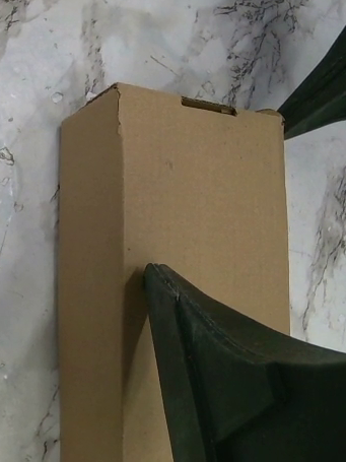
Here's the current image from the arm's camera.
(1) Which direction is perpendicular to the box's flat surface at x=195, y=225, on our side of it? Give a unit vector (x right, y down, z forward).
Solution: (0.59, -0.05, -0.81)
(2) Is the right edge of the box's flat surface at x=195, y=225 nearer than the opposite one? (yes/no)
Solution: No
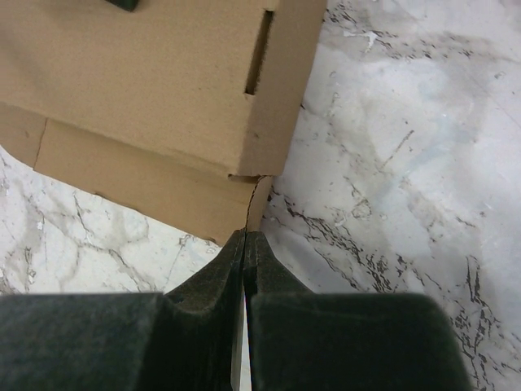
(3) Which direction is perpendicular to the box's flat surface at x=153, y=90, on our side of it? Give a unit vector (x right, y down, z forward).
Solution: (-0.35, 0.07, -0.93)
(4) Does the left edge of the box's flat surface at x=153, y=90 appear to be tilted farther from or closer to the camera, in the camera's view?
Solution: Farther
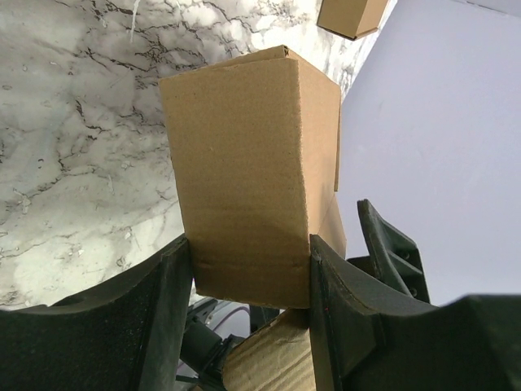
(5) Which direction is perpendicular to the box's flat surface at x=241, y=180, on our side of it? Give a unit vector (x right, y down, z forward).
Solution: (-0.30, 0.28, -0.91)
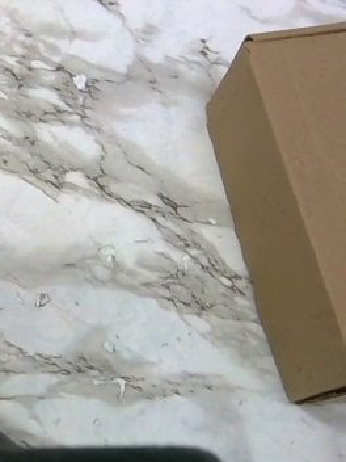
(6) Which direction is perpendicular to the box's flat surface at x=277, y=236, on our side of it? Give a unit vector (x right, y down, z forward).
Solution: (-0.93, 0.03, -0.37)
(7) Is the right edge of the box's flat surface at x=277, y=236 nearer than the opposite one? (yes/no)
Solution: Yes
